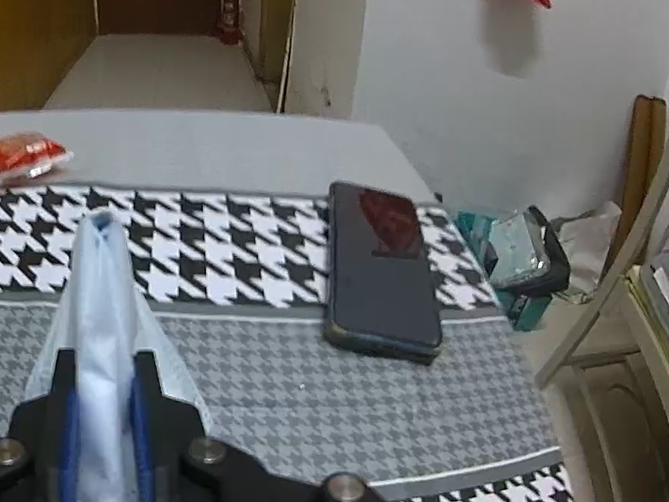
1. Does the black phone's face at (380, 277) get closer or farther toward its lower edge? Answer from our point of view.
Closer
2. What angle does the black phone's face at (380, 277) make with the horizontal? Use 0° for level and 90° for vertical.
0 degrees
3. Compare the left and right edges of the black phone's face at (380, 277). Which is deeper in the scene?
The right edge
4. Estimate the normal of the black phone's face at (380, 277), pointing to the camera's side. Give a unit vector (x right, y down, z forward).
x=0.25, y=-0.75, z=-0.61
